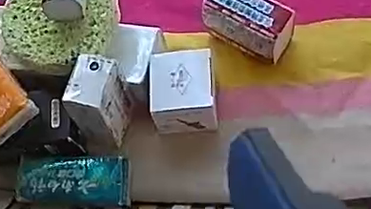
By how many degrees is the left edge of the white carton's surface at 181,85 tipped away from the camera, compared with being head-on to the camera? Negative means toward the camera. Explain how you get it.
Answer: Normal (right, down, forward): (-0.15, -0.37, -0.92)
Result: 10
